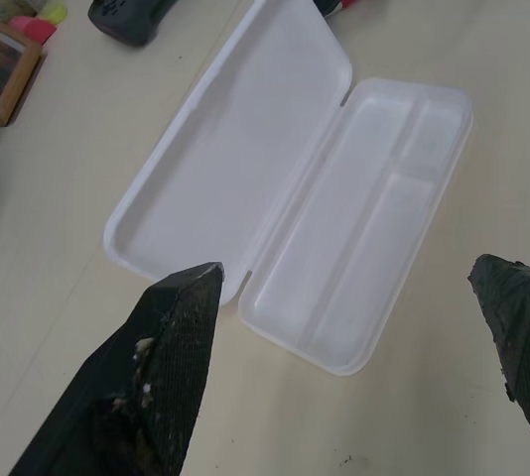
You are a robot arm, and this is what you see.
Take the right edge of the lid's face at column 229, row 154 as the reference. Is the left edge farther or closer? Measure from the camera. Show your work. Normal (right, down, forward): x=0.62, y=0.21, z=-0.76
Result: Closer.
